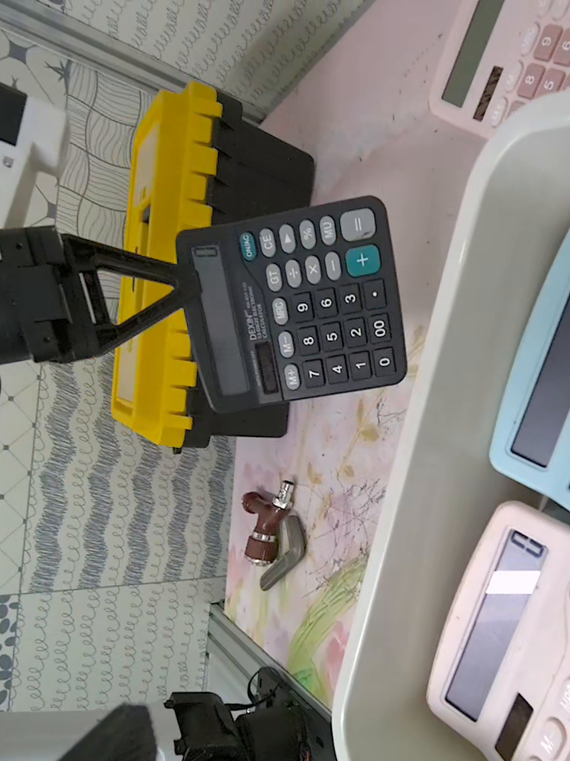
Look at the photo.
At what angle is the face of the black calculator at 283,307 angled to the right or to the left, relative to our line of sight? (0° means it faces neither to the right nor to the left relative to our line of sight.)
Left by 12 deg

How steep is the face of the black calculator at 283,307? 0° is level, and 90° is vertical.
55 deg

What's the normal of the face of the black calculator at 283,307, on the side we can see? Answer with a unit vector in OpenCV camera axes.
(-0.20, 0.25, -0.95)

